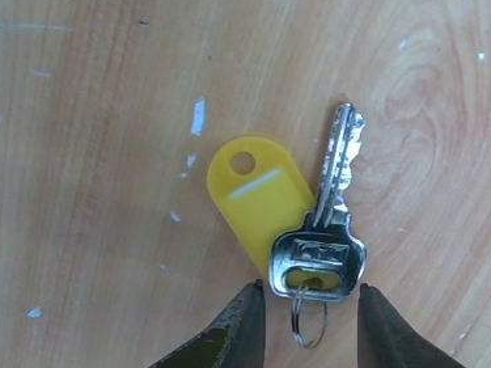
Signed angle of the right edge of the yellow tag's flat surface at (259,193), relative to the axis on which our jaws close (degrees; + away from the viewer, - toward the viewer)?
6
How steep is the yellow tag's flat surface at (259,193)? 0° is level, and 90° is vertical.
3°
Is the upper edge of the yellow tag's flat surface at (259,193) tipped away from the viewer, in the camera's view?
No
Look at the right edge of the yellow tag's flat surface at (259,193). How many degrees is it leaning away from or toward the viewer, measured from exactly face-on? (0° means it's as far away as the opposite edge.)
Away from the viewer by 1°
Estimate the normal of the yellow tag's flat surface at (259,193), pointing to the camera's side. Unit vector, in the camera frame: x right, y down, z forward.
(0.00, 0.32, -0.95)
